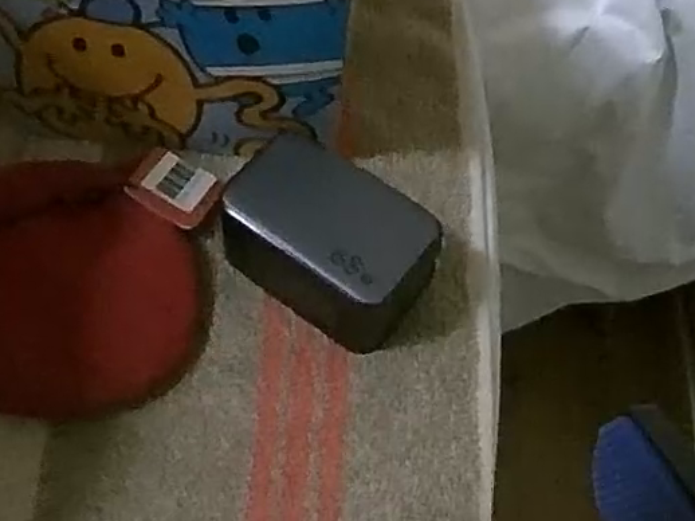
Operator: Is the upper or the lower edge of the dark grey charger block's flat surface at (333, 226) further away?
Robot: upper
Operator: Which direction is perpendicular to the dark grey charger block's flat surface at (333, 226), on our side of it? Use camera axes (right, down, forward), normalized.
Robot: [0.07, -0.43, -0.90]
